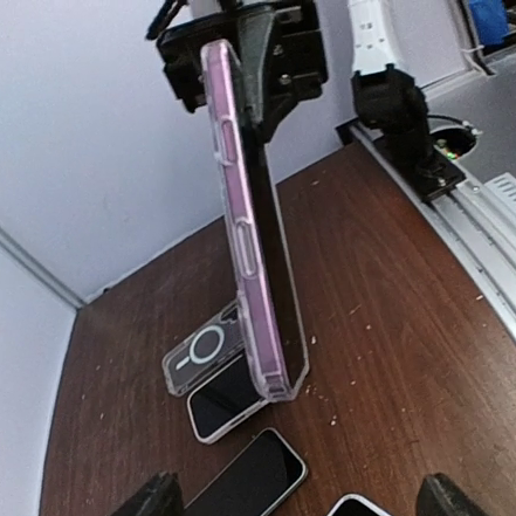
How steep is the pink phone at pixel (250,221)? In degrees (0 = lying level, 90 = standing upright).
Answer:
43 degrees.
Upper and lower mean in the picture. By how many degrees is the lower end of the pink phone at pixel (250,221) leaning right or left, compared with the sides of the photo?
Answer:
Right by 11 degrees.
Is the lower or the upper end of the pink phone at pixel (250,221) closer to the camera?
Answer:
The lower end.
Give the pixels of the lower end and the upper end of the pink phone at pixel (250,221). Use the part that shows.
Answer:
(287,400) and (218,40)
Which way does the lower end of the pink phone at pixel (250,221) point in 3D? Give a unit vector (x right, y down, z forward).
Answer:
(0.20, 0.98, -0.08)
